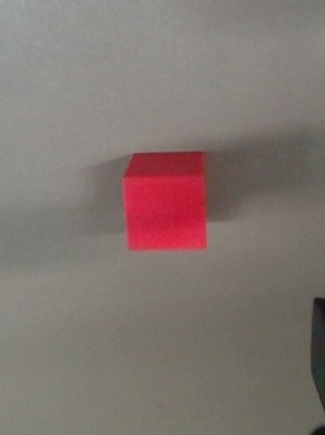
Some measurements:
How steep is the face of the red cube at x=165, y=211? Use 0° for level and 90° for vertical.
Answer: 2°.
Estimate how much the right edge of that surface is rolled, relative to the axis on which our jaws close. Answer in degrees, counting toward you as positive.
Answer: 4
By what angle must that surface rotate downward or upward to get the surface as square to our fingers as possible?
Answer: Turn it up by 10°.
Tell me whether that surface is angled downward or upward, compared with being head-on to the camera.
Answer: Down.
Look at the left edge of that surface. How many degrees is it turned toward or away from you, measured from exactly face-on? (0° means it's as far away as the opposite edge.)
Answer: Away by 6°.
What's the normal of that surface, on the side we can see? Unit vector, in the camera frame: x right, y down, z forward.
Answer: [-0.11, 0.41, -0.90]
